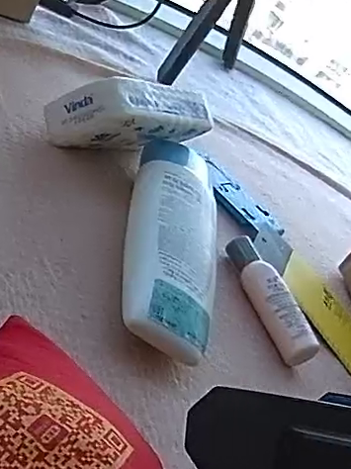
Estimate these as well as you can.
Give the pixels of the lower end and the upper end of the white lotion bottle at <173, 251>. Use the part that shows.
<167, 362> and <174, 141>
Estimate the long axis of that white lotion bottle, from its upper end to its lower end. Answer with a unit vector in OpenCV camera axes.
(-0.03, 0.65, -0.76)
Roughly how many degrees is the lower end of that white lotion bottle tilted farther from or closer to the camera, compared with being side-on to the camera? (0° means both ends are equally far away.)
Closer to the camera by 50 deg
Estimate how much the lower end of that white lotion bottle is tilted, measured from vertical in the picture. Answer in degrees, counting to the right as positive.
-2
